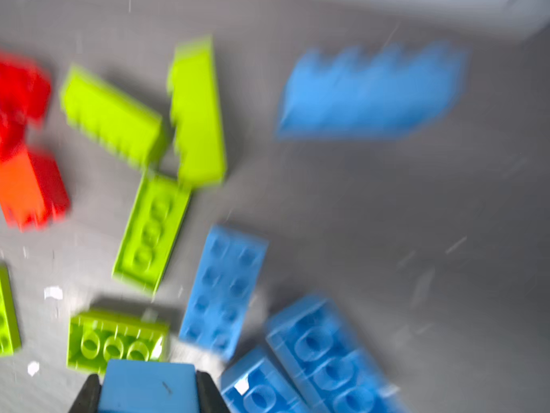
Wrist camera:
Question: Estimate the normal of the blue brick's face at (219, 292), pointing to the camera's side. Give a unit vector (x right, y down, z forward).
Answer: [0.22, -0.01, -0.98]

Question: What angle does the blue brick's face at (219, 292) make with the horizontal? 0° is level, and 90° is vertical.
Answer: 4°

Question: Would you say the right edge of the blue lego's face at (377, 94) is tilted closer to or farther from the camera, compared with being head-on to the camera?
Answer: farther

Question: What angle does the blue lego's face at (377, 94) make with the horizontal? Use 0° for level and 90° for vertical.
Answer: 2°

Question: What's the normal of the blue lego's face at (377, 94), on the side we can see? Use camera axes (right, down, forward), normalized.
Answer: [0.16, 0.00, -0.99]

